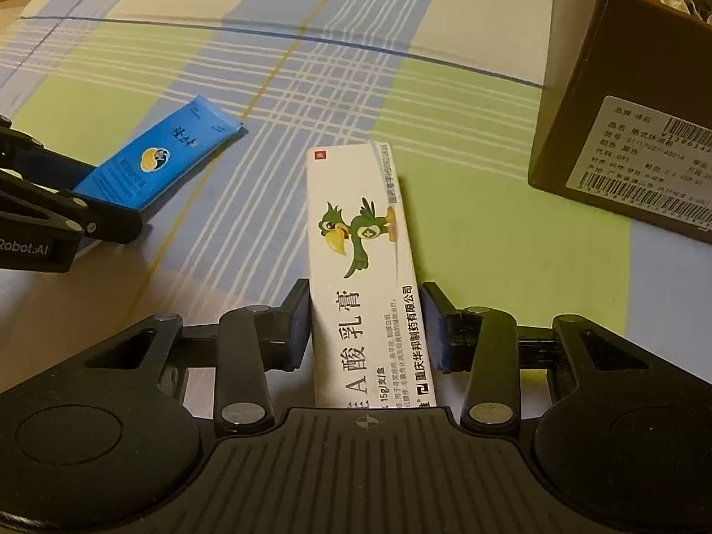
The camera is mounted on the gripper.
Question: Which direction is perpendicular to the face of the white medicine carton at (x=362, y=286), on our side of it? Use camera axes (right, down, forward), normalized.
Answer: [-0.07, -0.42, -0.91]

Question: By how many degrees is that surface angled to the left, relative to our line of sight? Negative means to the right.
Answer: 3

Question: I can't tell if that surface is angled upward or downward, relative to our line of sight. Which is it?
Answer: upward

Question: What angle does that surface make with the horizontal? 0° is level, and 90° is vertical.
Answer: 4°

